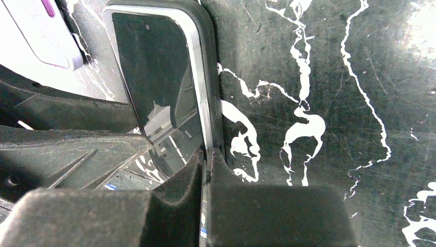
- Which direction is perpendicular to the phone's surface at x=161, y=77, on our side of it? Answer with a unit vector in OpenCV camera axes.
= [-0.55, 0.55, -0.63]
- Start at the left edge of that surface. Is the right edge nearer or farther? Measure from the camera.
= nearer
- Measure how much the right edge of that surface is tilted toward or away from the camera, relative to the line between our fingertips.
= 34° toward the camera
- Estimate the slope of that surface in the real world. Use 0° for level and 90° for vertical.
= 3°
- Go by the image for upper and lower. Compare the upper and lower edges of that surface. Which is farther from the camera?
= the lower edge
